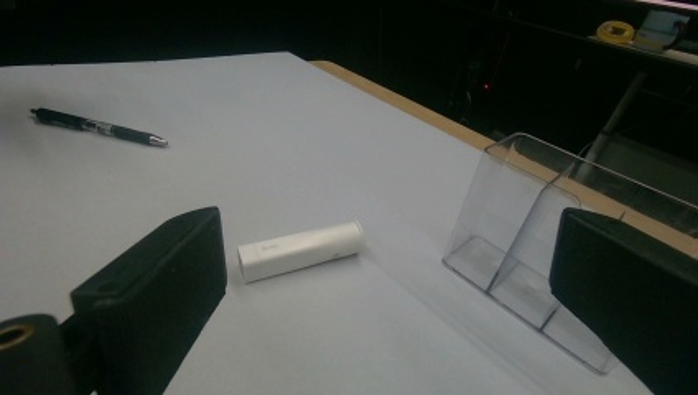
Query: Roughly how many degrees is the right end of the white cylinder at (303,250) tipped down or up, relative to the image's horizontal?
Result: 15° up
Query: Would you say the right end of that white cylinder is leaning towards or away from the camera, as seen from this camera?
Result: away
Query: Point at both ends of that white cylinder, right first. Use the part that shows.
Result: (362,233) and (240,267)
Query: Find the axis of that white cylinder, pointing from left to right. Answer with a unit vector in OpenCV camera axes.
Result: [0.88, -0.20, 0.42]
